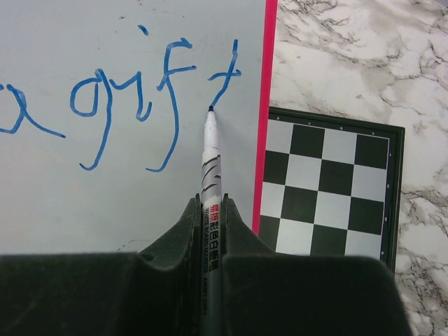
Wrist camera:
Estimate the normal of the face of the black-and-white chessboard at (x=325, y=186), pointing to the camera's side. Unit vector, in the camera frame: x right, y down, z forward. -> [-0.03, -0.18, -0.98]
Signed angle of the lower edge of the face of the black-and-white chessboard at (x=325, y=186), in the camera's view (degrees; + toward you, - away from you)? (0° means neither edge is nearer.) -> 7
